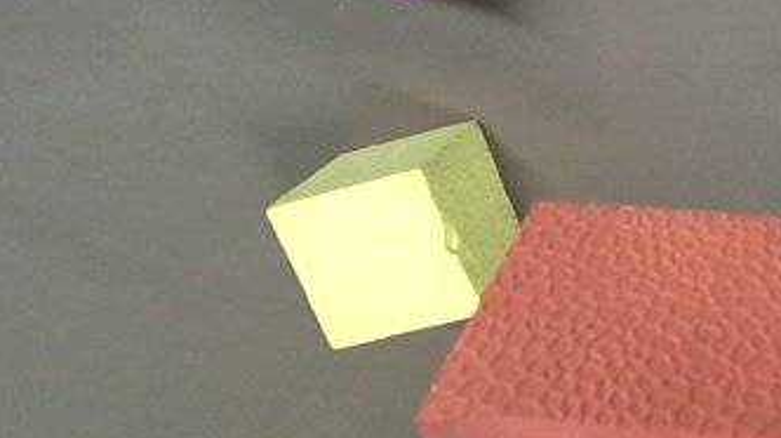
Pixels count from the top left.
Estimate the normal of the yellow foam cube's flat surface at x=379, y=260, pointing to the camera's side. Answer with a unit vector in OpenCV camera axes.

[-0.37, 0.38, -0.85]

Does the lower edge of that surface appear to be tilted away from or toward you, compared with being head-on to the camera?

Away from me.

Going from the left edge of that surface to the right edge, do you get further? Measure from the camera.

No.

